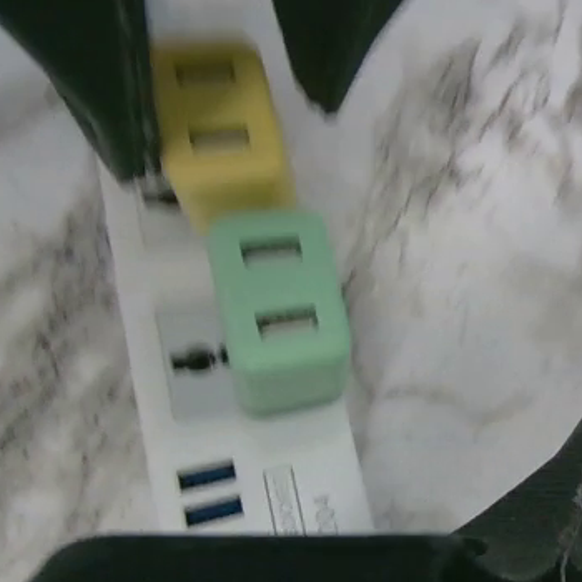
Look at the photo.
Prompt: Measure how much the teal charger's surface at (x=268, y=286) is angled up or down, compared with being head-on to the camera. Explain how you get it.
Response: Normal (right, down, forward): (-0.02, -0.36, -0.93)
Result: 21 deg up

